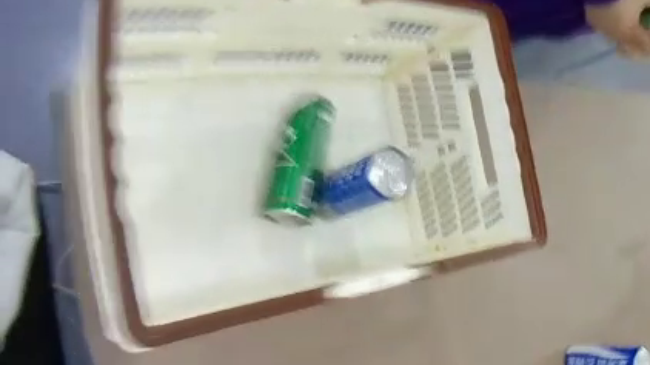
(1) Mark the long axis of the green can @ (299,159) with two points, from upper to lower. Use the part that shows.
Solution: (317,96) and (283,223)
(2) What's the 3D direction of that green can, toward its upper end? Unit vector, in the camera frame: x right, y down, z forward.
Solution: [0.22, -0.92, 0.31]
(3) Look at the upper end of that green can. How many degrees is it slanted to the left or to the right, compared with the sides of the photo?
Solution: right by 15°
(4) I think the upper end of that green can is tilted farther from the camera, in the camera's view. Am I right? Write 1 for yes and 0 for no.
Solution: 1
